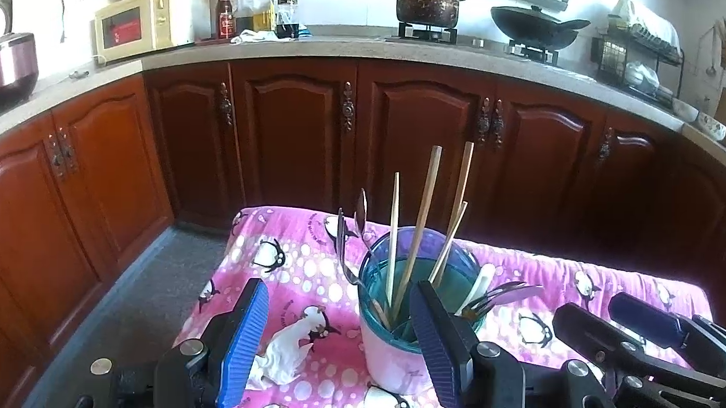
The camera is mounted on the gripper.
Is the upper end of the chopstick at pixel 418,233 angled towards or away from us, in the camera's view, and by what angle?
Towards by 7°
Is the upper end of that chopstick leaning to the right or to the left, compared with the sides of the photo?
Right
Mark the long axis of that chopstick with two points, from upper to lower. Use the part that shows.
438,146 and 393,319
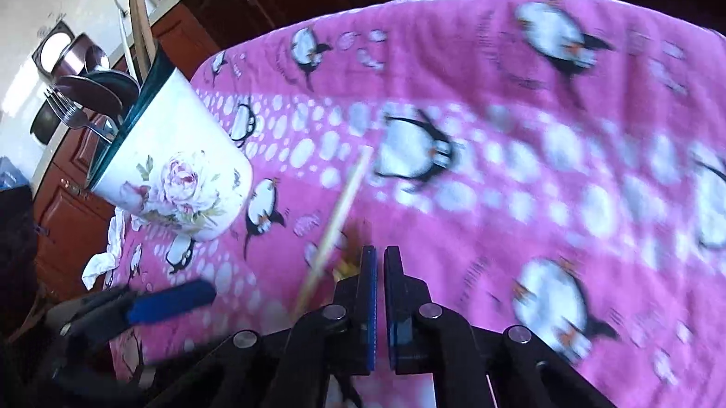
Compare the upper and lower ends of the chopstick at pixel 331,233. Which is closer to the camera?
Lower
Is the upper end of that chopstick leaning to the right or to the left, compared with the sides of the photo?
Right
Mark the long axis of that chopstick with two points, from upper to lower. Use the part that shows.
369,146 and 296,320
